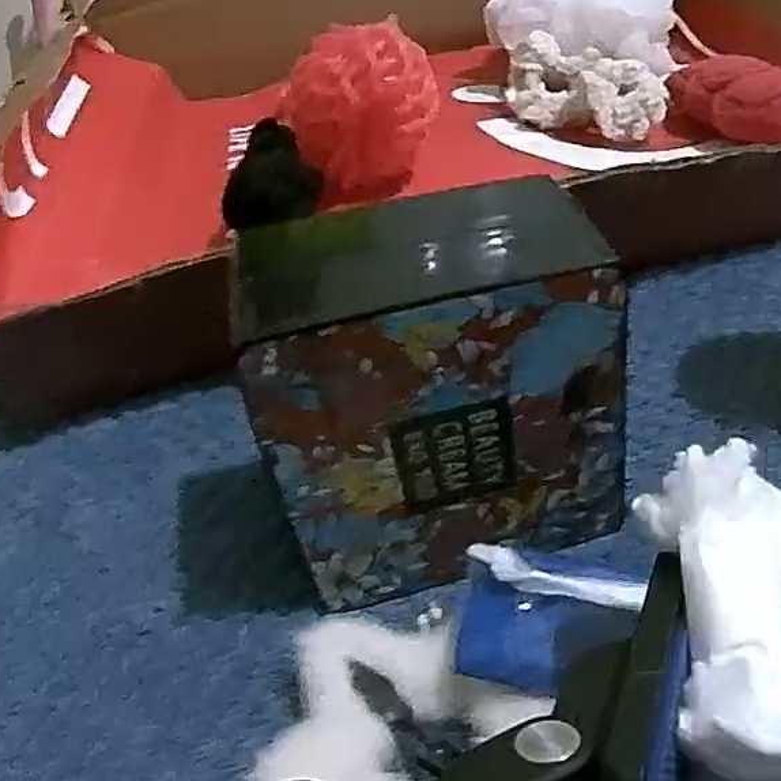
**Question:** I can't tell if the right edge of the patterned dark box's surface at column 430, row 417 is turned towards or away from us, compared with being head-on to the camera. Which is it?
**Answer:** Away

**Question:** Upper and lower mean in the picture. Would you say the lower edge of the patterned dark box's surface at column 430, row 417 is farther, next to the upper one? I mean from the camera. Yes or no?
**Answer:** Yes

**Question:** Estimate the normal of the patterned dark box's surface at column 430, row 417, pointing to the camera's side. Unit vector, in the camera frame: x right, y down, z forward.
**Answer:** [0.17, 0.57, -0.80]

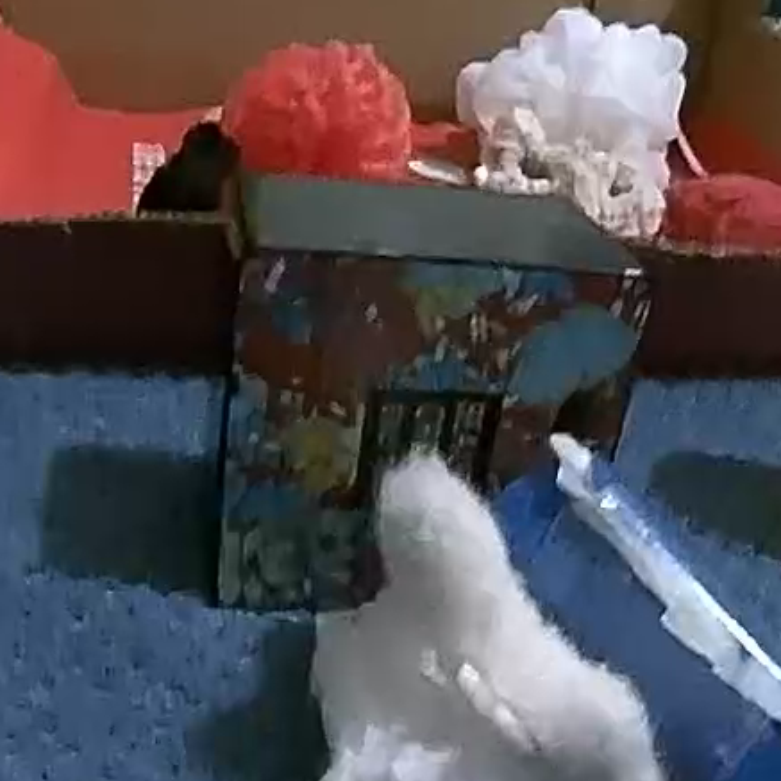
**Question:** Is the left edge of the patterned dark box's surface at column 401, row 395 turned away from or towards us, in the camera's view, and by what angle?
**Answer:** 13 degrees towards

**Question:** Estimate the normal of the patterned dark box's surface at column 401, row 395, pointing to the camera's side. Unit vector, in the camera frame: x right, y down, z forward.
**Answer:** [0.19, 0.44, -0.88]

